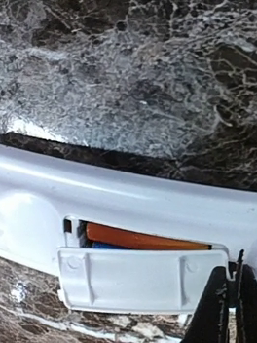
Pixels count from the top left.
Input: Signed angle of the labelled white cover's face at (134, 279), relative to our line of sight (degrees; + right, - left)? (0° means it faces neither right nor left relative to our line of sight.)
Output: -11
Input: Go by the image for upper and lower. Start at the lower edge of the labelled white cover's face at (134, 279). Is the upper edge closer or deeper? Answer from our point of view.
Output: Closer.
